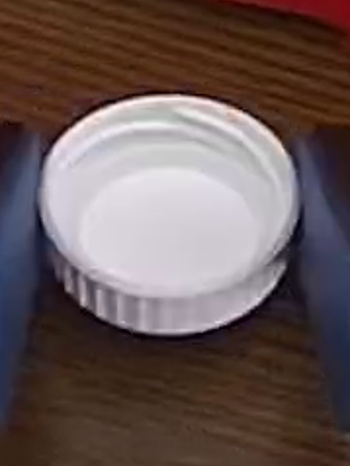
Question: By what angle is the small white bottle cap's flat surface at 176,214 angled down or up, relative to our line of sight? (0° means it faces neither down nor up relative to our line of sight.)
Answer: 35° up.

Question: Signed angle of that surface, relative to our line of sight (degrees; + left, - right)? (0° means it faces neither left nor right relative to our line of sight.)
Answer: 3

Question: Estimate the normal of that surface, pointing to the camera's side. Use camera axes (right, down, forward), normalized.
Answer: x=-0.05, y=-0.56, z=-0.83

